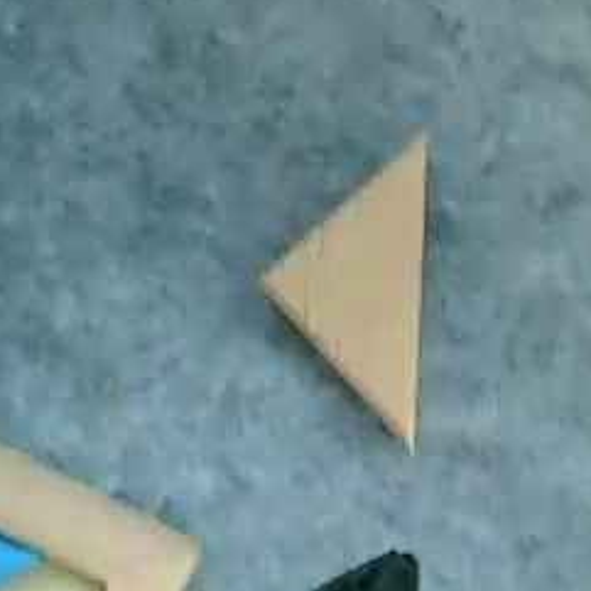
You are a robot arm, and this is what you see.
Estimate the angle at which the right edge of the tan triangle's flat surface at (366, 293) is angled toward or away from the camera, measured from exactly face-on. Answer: toward the camera by 1 deg
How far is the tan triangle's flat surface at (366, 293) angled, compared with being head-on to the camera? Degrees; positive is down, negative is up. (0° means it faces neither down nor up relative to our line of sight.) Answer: -5
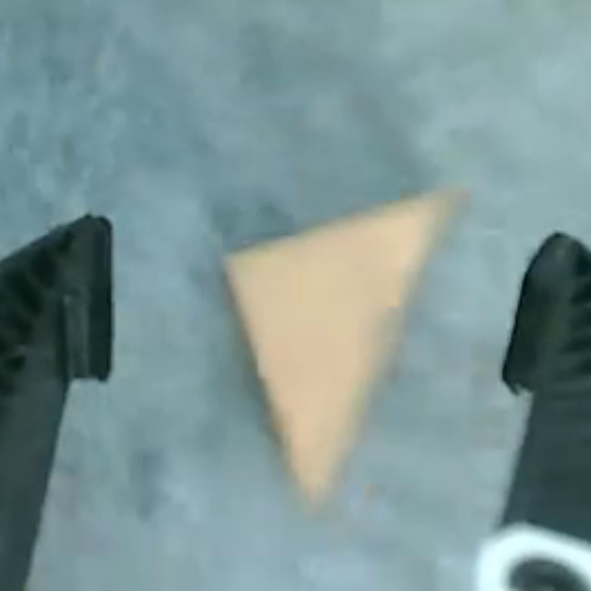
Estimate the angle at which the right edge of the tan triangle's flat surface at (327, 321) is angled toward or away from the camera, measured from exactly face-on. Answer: away from the camera by 8 deg
